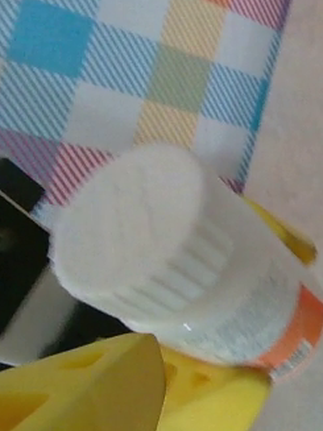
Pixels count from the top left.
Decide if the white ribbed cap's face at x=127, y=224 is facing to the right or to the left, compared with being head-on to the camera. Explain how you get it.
Normal (right, down, forward): [-0.54, -0.46, -0.71]
Result: To the left
